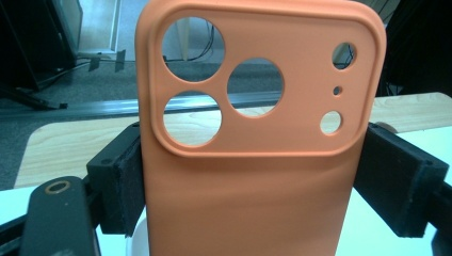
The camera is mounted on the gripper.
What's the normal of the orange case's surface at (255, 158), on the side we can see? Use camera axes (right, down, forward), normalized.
(0.10, 0.32, -0.94)
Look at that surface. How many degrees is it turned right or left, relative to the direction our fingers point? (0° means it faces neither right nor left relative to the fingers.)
6 deg right
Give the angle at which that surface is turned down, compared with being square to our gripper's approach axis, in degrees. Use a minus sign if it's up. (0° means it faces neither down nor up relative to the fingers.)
1
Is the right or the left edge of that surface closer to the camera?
left
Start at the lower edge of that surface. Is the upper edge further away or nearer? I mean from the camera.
nearer
